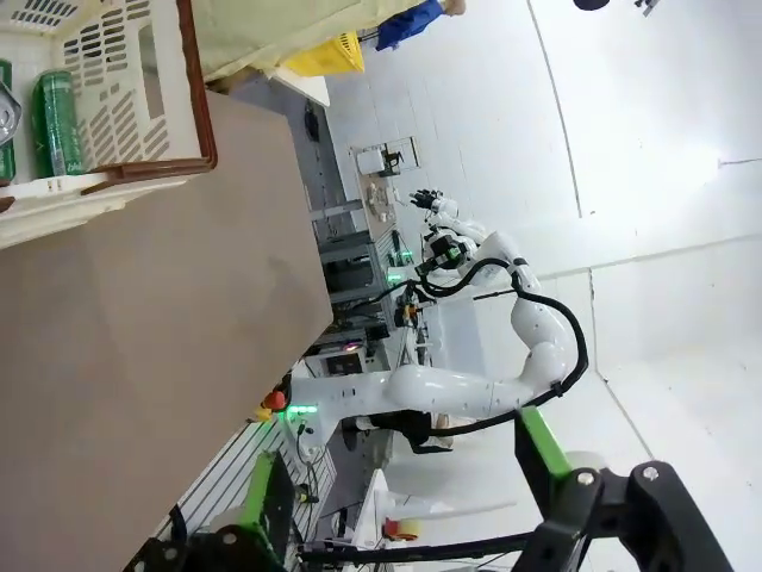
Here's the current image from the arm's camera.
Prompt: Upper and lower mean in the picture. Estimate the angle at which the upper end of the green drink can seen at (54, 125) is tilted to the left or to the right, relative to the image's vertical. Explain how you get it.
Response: Ends: upper (52, 70); lower (60, 179)
Result: left by 4 degrees

